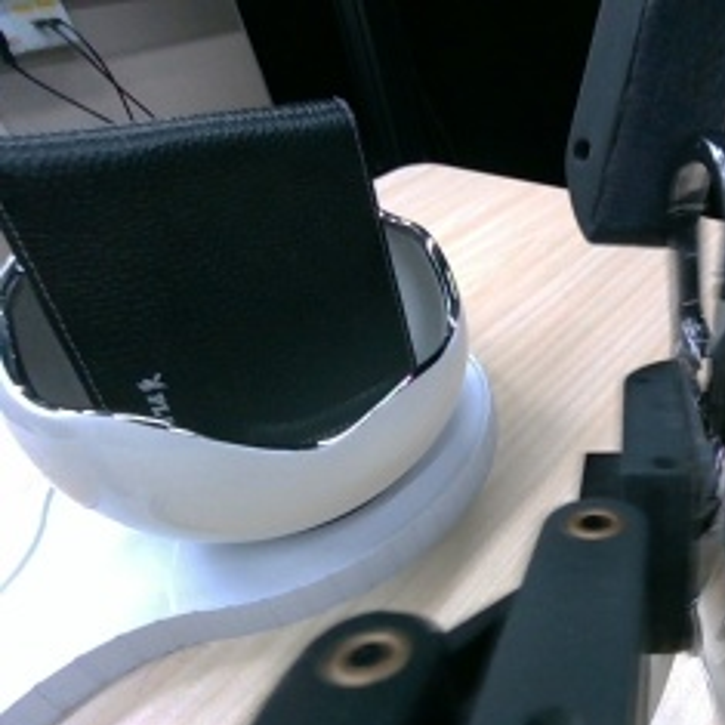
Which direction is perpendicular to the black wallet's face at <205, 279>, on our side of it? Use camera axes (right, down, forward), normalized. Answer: (0.42, 0.28, -0.86)
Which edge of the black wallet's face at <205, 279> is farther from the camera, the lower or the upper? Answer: Lower
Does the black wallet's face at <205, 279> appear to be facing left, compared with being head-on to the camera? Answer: No
